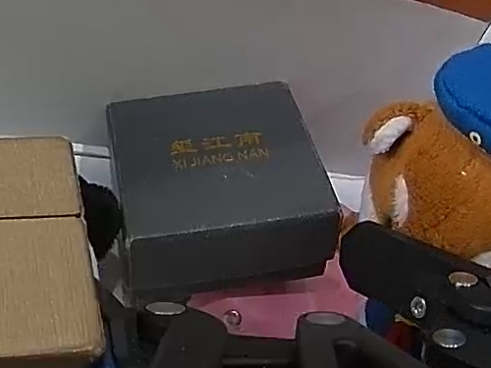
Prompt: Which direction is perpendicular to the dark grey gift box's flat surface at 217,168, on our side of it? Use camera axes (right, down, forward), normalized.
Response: [0.09, -0.67, -0.74]

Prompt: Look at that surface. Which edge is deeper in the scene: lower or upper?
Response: The upper edge

